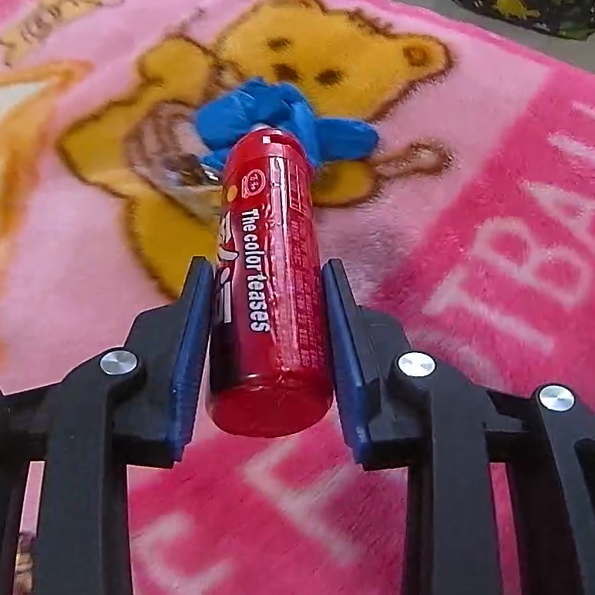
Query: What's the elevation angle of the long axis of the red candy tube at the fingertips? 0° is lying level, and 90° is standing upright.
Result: 7°
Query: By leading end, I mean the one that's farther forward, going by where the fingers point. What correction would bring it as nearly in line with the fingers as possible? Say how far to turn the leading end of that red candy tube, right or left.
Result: turn it right by 2°
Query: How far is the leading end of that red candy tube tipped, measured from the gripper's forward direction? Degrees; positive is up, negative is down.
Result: 25
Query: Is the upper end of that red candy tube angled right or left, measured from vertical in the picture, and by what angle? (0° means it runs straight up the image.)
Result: left by 2°
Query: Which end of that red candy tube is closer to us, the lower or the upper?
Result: the lower end
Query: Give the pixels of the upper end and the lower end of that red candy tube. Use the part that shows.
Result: (261, 129) and (273, 437)
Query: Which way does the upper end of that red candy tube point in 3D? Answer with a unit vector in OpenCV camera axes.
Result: x=-0.07, y=-0.84, z=0.55
